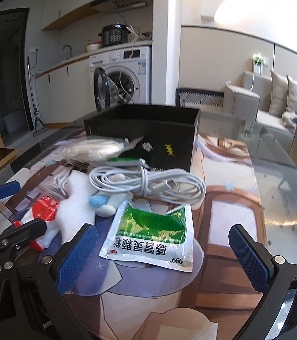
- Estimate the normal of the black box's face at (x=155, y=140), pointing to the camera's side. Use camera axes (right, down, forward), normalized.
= (-0.34, 0.53, -0.78)
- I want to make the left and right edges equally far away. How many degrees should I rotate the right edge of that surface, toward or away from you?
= Turn it away from me by 19 degrees.
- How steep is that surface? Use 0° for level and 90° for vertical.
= 89 degrees.
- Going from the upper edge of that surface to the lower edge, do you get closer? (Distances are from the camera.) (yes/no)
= No.
